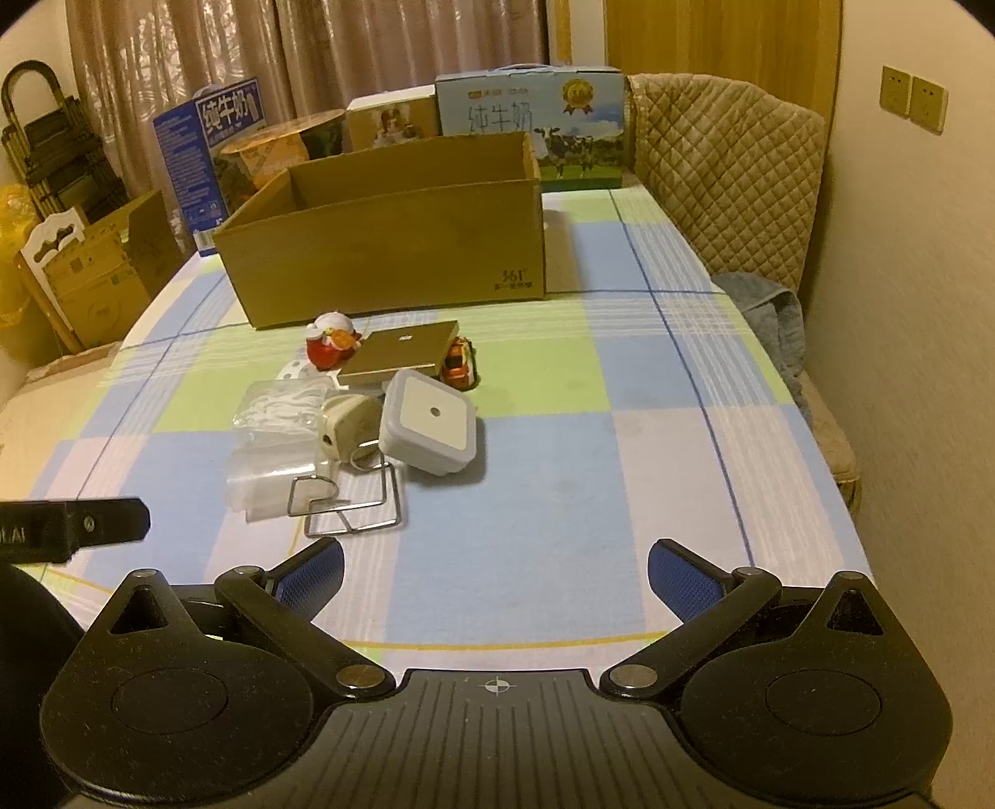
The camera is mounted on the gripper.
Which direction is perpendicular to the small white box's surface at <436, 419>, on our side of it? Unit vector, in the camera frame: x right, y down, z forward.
[0.55, -0.61, -0.57]

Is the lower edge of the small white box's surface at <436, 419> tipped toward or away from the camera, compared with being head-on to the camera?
toward

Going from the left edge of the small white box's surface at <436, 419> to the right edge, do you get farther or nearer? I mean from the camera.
farther

